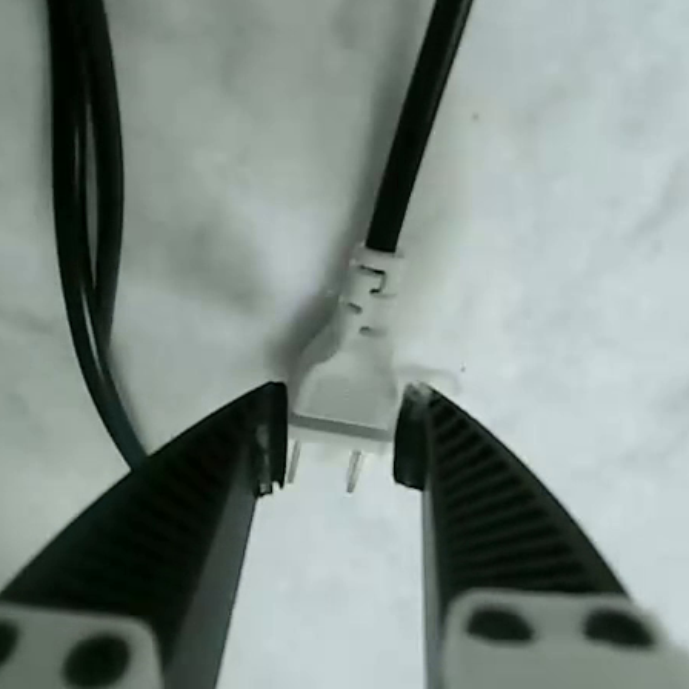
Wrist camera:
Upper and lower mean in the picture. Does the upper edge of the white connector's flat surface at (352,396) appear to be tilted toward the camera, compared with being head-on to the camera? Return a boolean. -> True
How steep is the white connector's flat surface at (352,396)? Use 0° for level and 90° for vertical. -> 16°.
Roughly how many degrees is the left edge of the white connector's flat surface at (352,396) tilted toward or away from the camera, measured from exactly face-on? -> 3° toward the camera.
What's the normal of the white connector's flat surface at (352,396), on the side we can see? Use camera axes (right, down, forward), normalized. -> (0.04, 0.31, -0.95)
